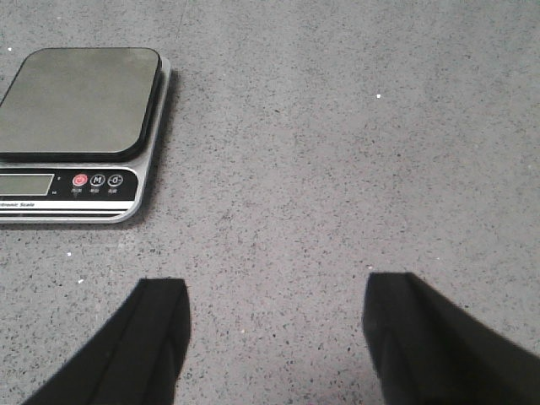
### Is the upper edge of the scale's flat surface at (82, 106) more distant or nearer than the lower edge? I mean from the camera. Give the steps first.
Normal (right, down, forward): [-0.01, -0.55, -0.83]
Result: more distant

